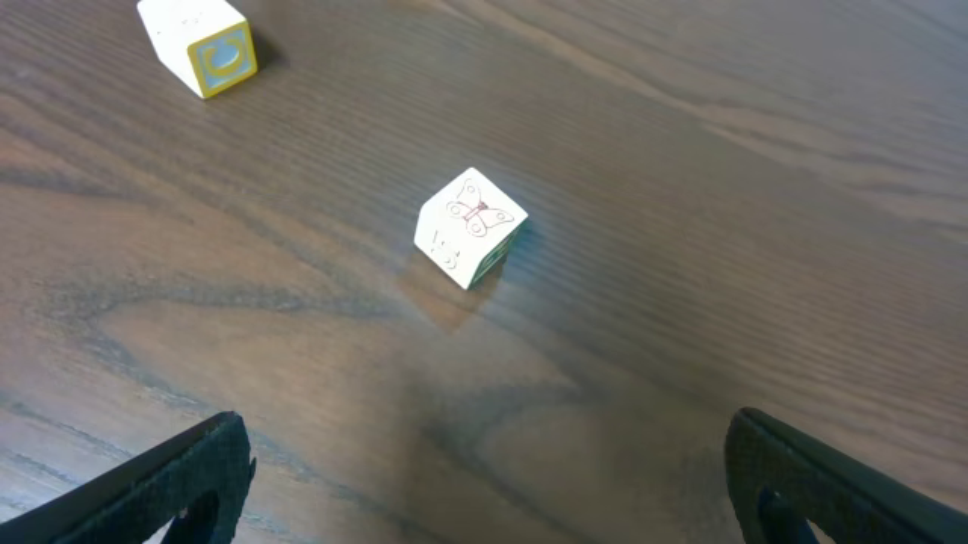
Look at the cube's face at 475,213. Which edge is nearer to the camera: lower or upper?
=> The lower edge.
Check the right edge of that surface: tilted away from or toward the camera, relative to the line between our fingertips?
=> Away from the camera.
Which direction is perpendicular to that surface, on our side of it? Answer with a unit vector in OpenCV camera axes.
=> x=0.17, y=-0.38, z=-0.91
